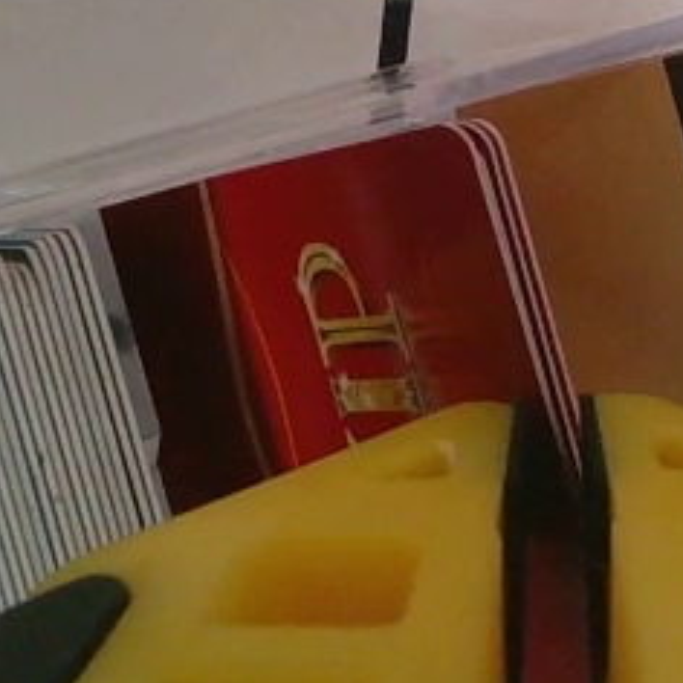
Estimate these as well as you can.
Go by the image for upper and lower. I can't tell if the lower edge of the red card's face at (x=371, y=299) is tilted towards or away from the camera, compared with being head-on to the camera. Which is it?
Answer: Away from the camera.
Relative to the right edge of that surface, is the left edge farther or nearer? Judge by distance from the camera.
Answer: Farther.
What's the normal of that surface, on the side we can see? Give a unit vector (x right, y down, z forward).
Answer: x=-0.44, y=0.31, z=-0.84
